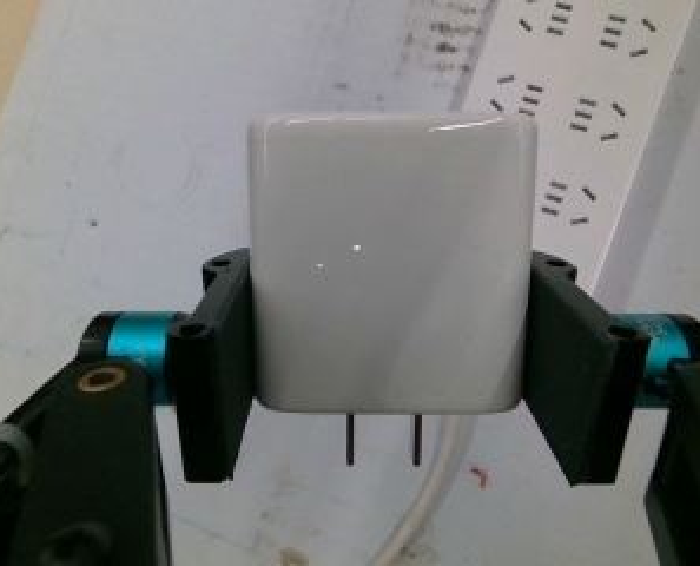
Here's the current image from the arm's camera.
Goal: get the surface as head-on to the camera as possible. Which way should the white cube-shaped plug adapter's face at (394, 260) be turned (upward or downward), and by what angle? Turn it upward by 9 degrees
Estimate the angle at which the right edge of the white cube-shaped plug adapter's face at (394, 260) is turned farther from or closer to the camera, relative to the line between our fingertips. Farther from the camera by 3 degrees
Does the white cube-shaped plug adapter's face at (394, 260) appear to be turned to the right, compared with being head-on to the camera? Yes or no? Yes
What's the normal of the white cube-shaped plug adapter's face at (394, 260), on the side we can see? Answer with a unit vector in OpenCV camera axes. x=0.08, y=0.19, z=-0.98
